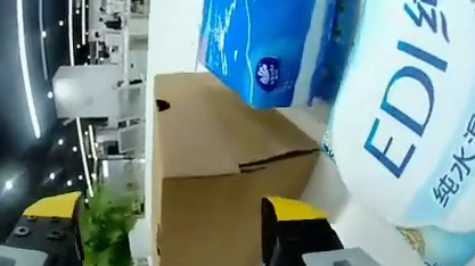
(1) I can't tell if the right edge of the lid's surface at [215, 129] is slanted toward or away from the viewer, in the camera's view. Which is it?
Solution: Away
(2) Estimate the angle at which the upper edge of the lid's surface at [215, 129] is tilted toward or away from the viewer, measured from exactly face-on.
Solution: 59° away
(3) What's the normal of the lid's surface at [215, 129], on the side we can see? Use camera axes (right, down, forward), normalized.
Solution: [0.18, -0.84, -0.51]
